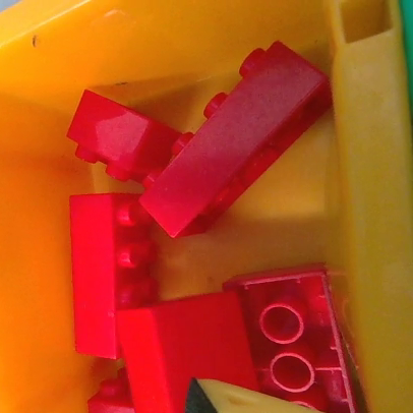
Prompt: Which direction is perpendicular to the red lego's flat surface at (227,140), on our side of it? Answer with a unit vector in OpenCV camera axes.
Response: x=-0.27, y=0.01, z=-0.96

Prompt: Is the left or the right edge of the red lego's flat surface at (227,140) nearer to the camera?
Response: right

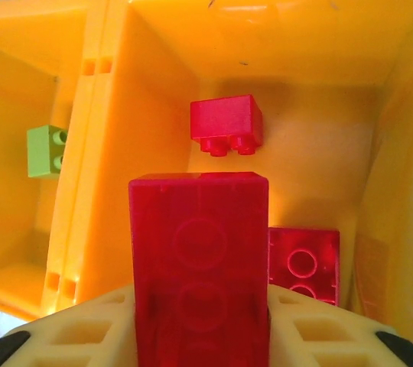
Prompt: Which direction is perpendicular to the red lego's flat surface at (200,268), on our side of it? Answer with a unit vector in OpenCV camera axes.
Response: x=-0.03, y=0.13, z=-0.99

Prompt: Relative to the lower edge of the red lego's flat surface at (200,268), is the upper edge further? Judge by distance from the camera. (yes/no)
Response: no

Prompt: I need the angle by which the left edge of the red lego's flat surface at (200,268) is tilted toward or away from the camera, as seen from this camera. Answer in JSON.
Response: {"direction": "away", "degrees": 3}

